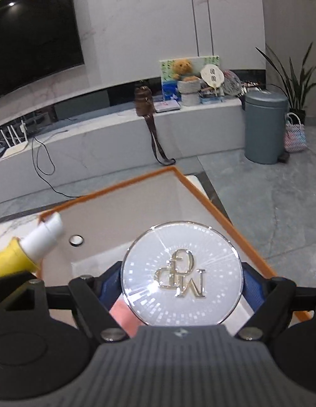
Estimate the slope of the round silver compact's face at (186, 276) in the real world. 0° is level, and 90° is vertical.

27 degrees

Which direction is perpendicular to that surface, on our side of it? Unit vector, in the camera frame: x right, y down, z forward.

[-0.04, -0.42, -0.91]

